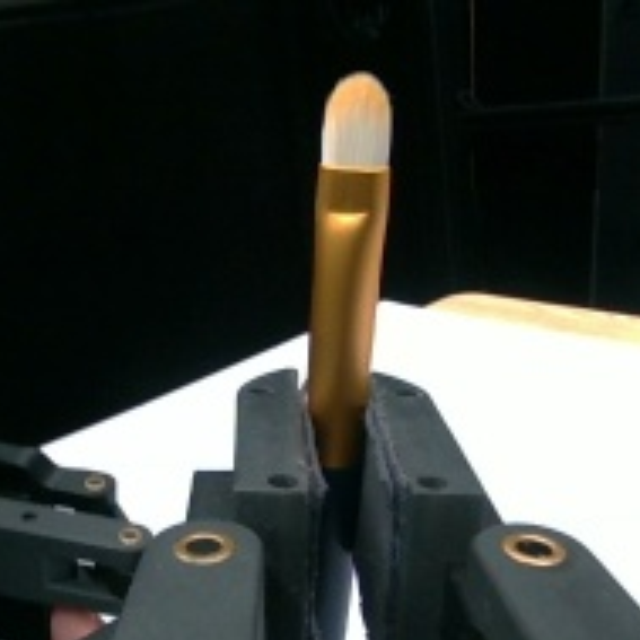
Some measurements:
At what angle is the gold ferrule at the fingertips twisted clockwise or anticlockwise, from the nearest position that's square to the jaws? 2 degrees clockwise
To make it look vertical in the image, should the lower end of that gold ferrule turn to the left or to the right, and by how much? turn it 5 degrees right
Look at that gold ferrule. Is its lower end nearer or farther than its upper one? farther
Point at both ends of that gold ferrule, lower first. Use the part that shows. column 331, row 466 and column 358, row 166
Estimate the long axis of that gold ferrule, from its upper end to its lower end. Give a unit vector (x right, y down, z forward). x=-0.07, y=0.97, z=0.25
